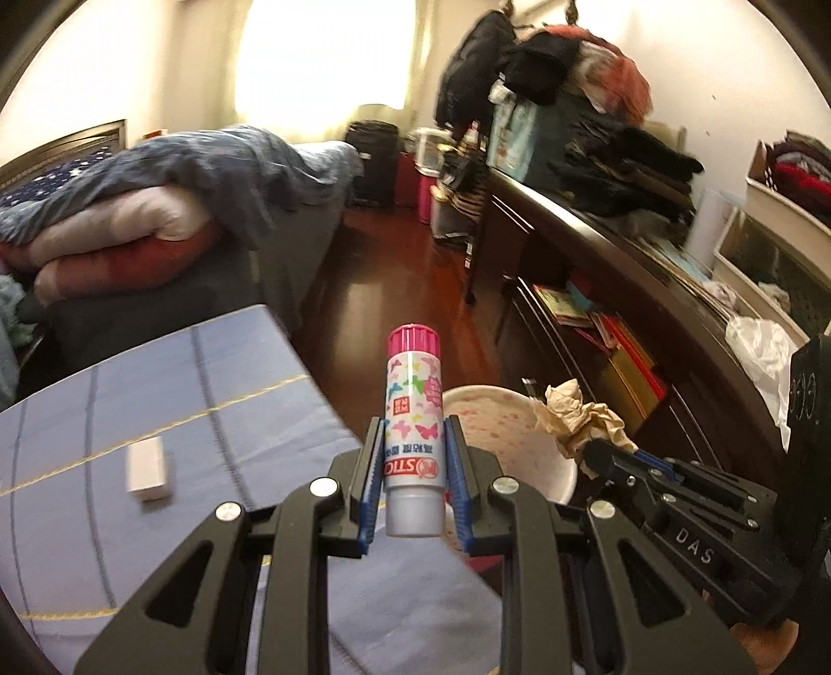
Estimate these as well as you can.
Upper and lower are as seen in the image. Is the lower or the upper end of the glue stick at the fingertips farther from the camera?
upper
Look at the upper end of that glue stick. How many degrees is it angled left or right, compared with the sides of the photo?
0°
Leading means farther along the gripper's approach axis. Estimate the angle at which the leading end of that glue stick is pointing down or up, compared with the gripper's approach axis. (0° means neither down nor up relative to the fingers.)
38° up
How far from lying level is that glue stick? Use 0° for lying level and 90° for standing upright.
15°
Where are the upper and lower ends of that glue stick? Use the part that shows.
(415,324) and (413,537)
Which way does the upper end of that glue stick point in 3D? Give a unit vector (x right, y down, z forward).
[0.01, -0.79, 0.62]
